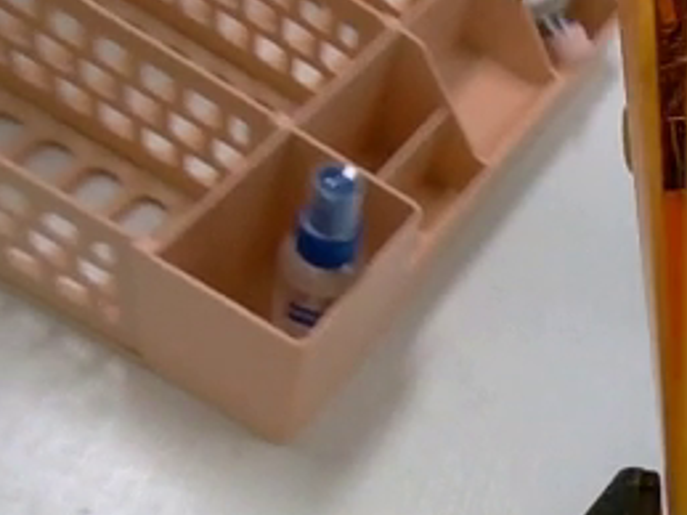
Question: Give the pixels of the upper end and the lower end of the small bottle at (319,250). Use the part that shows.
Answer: (351,165) and (288,334)

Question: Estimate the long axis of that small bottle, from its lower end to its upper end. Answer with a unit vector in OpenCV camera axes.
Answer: x=0.26, y=-0.66, z=-0.70

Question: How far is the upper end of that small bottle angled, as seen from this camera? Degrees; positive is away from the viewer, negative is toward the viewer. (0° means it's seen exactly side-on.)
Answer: -45

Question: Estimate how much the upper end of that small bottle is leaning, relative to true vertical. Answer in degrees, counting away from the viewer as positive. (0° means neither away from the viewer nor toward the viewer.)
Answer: 10

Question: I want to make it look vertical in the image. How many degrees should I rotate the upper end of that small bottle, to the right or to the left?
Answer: Turn it to the left by 21°.

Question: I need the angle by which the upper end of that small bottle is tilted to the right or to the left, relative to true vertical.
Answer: To the right by 7°.

